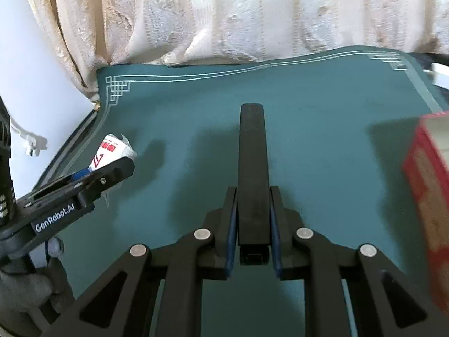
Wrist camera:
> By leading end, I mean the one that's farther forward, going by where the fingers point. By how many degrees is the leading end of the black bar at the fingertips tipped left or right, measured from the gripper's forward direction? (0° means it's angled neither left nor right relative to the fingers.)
0 degrees
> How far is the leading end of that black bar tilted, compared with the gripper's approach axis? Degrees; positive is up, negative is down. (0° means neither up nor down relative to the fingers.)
34
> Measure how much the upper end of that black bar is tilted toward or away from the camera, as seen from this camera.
34 degrees away from the camera
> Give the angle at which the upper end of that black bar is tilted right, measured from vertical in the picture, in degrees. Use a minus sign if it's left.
-1
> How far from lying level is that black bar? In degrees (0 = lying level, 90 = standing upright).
6 degrees
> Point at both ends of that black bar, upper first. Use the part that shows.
(x=252, y=103) and (x=254, y=265)
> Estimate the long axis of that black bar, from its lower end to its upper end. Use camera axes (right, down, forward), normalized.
x=0.07, y=-0.84, z=0.55
